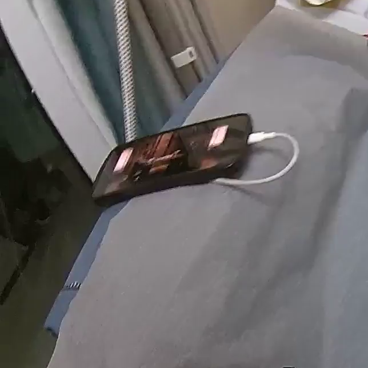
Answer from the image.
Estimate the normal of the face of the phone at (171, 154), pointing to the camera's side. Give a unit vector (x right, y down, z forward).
[-0.41, -0.70, -0.59]
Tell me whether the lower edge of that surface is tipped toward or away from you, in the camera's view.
Toward me
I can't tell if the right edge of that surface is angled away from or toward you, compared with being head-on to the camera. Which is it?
Toward me
